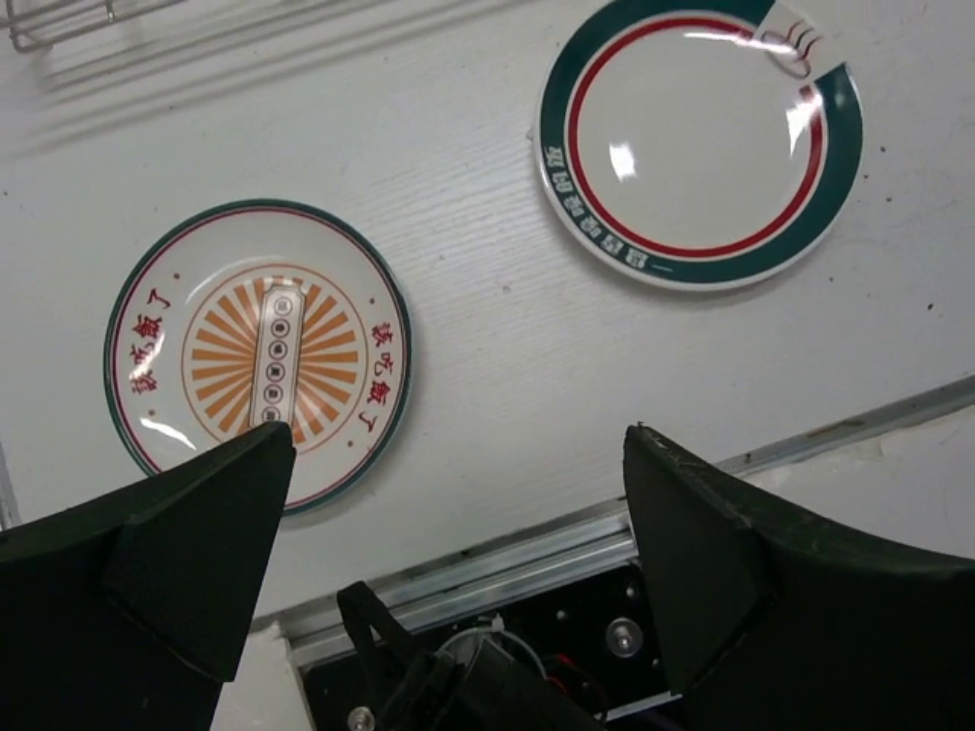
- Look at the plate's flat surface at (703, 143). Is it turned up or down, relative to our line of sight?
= Up
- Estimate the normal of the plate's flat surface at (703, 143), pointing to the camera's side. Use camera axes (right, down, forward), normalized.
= (-0.07, -0.09, -0.99)
